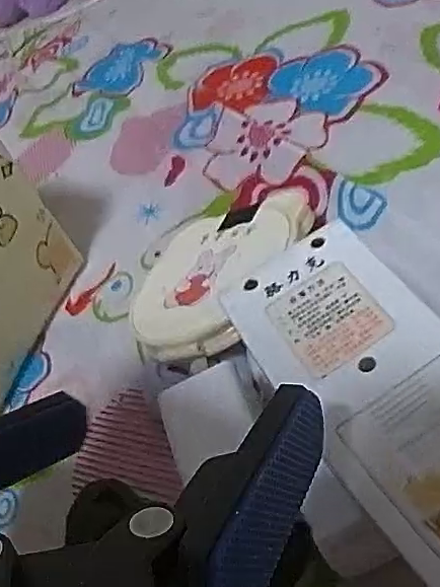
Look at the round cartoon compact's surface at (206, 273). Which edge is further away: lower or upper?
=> the upper edge
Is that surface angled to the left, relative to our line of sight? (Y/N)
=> Y
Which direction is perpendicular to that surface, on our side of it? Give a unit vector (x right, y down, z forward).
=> x=-0.53, y=-0.70, z=-0.48
